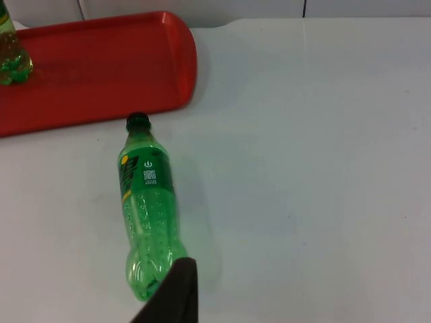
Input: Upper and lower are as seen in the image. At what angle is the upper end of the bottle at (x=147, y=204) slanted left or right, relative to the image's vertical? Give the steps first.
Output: Ends: upper (x=138, y=112); lower (x=156, y=299)
Result: left by 5 degrees
